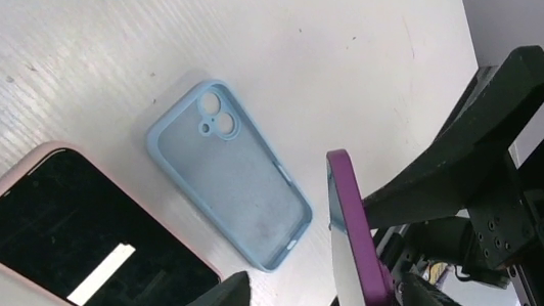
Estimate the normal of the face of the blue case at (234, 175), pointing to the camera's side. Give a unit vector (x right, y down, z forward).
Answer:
x=0.65, y=0.02, z=-0.76
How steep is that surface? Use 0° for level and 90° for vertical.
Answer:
1 degree
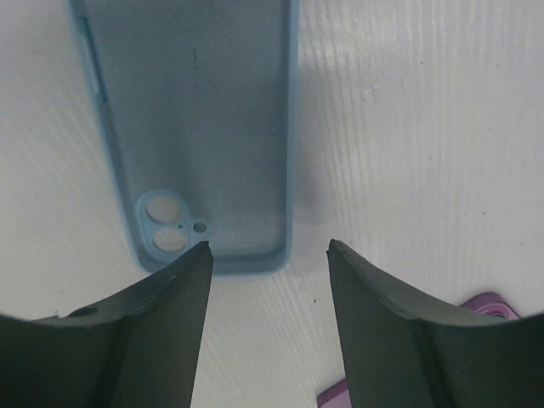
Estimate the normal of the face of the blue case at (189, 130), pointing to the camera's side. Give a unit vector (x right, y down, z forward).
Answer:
x=0.05, y=0.49, z=-0.87
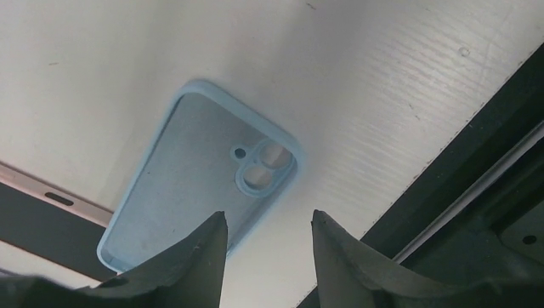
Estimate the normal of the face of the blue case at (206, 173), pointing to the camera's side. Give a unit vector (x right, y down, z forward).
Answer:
x=-0.18, y=0.49, z=-0.85
